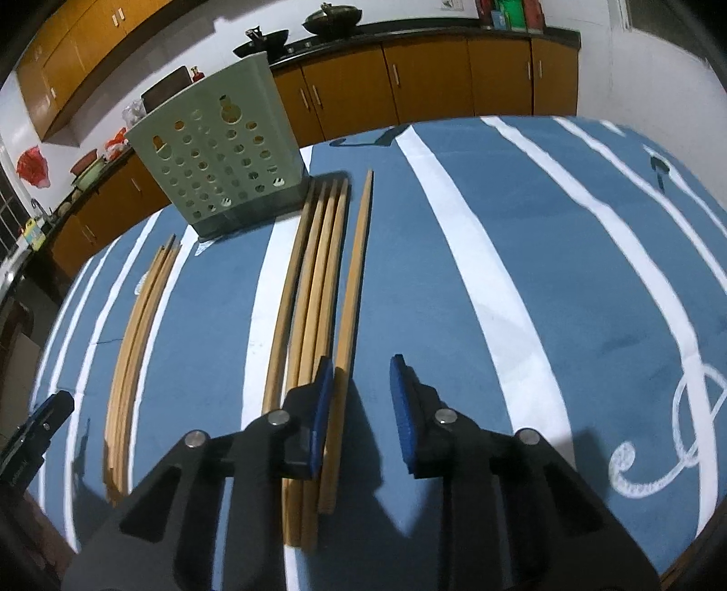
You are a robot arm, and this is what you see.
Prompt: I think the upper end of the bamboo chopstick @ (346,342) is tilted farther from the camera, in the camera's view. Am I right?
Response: Yes.

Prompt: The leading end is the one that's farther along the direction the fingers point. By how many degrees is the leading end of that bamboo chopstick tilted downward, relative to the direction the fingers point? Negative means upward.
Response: -39

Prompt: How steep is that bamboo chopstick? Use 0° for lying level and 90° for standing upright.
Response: 1°.

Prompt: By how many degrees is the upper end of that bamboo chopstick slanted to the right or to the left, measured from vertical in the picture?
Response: Right by 7°.

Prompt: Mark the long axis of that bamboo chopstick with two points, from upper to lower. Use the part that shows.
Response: (369,170) and (325,513)

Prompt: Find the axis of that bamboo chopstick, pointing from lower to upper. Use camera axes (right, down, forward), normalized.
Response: x=0.08, y=-0.80, z=0.60

